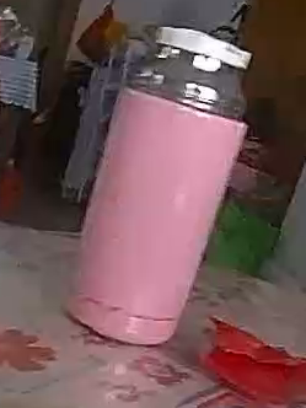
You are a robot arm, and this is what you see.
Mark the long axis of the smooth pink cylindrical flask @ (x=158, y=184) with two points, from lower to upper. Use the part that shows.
(x=115, y=339) and (x=201, y=32)
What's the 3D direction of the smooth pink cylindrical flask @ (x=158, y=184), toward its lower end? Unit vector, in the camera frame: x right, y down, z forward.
(-0.27, 0.96, 0.12)
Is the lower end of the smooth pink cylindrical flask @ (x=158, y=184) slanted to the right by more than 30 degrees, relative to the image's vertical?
No
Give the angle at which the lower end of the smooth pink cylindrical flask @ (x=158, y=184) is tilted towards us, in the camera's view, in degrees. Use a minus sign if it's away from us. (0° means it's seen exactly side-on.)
-5
